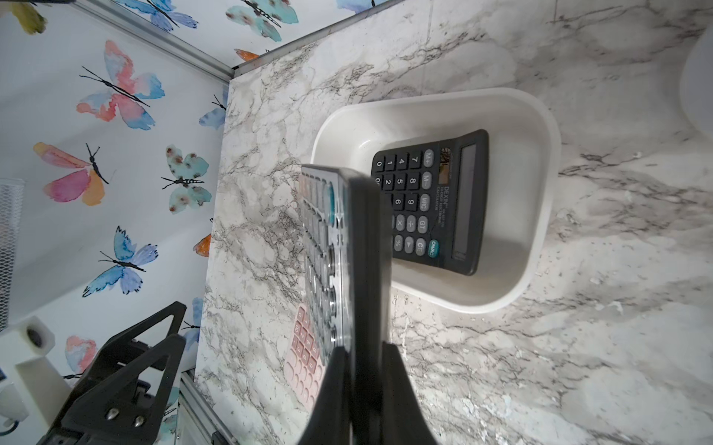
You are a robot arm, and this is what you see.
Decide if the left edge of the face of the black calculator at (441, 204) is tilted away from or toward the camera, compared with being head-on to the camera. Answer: away
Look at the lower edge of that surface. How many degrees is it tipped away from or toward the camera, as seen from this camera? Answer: toward by 6 degrees
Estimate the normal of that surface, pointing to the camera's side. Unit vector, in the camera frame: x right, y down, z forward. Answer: x=-0.78, y=-0.05, z=-0.62
